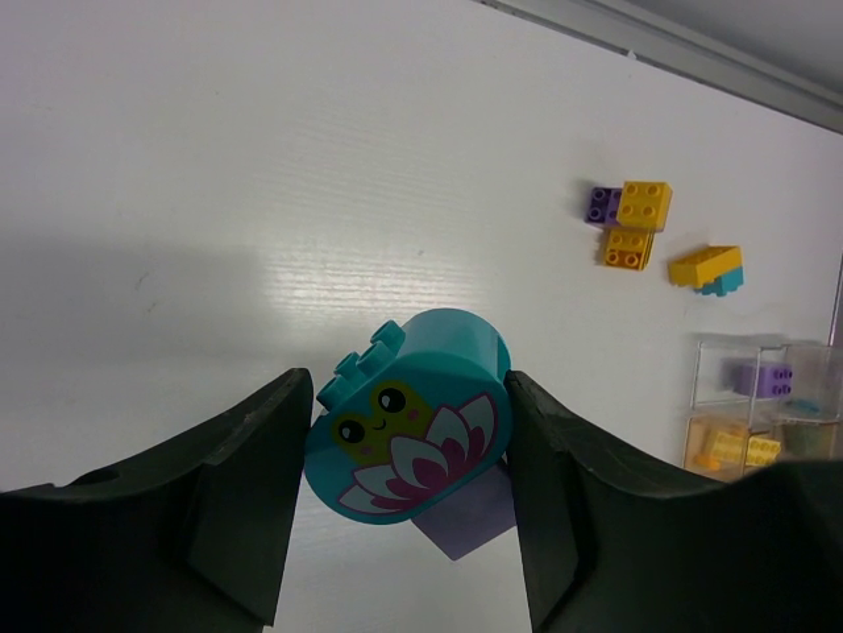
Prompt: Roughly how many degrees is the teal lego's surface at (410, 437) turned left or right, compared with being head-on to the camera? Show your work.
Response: Normal (right, down, forward): (-0.11, 0.35, -0.93)
Result: left by 9 degrees

